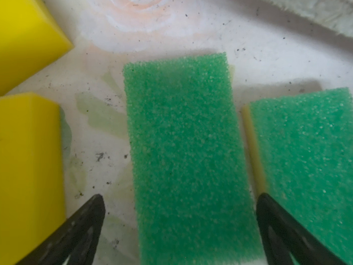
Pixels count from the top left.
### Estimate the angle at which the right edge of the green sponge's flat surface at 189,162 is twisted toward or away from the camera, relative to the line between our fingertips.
away from the camera by 2 degrees

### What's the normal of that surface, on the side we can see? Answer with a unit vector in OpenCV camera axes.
x=0.02, y=-0.08, z=-1.00

